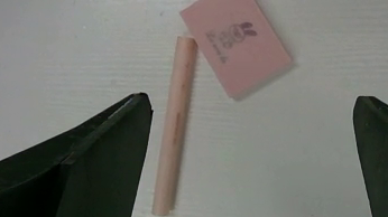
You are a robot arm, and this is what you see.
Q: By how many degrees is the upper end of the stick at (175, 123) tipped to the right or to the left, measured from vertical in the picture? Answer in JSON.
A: {"direction": "right", "degrees": 8}
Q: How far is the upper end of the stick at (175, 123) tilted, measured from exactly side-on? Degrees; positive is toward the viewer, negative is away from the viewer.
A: 11
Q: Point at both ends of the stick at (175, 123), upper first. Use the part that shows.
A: (188, 37) and (161, 215)
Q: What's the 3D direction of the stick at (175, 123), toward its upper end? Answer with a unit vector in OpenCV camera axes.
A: x=0.14, y=-0.98, z=-0.14
